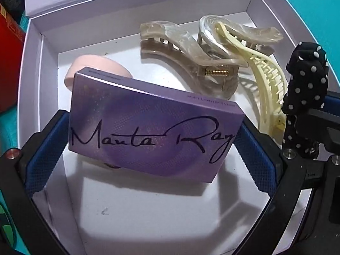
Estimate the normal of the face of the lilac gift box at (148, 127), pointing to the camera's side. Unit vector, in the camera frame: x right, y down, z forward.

[0.05, 0.51, -0.86]

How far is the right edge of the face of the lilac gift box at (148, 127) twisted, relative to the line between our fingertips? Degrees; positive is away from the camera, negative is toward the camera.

-4

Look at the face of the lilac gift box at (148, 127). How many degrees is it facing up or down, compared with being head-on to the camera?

30° down

